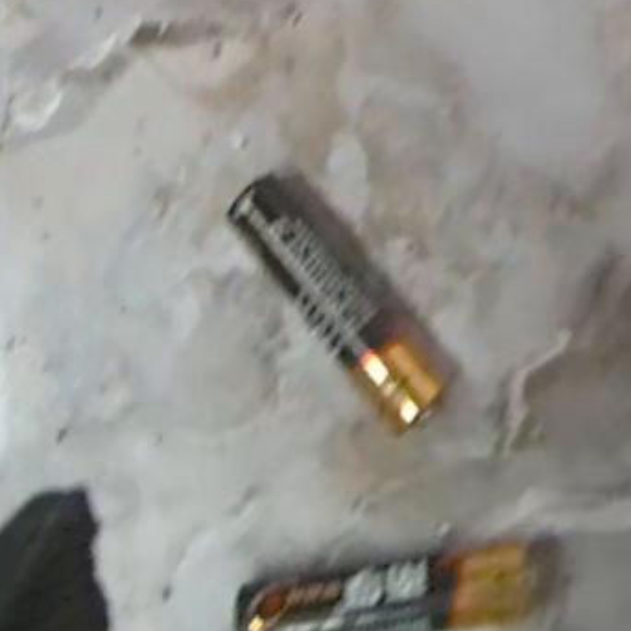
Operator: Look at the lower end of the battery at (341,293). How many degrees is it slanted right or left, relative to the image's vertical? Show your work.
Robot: Ends: lower (429,411); upper (256,179)
Result: 37 degrees right
